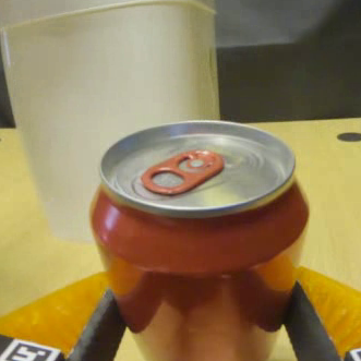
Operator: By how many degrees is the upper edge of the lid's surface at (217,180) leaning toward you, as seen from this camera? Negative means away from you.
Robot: -53
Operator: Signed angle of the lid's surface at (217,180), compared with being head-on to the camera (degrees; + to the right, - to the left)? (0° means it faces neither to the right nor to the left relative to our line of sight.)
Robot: -2
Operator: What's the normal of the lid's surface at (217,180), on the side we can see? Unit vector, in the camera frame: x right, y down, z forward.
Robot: [-0.07, -0.80, -0.60]
